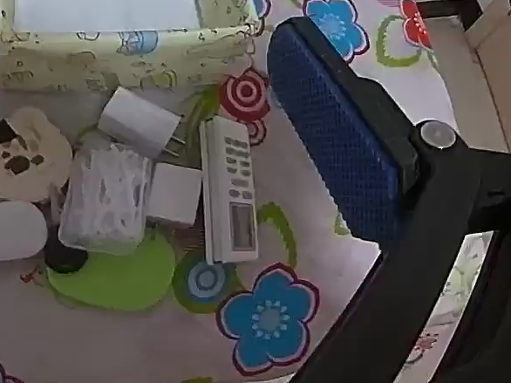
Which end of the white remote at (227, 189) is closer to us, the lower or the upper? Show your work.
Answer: Ends: upper (220, 115); lower (232, 263)
Axis, lower to upper (right, down, forward): (-0.14, -0.97, 0.20)
Result: the lower end
